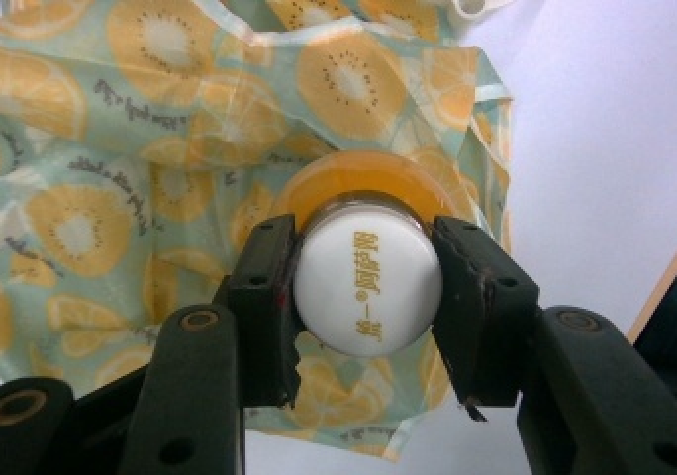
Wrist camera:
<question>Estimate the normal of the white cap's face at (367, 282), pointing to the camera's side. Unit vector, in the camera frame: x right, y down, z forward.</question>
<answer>[-0.01, 0.20, -0.98]</answer>
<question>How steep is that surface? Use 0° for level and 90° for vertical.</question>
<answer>4°</answer>
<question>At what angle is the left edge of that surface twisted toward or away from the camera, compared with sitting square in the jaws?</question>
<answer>away from the camera by 3°</answer>
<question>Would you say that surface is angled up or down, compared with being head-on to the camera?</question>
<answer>down</answer>
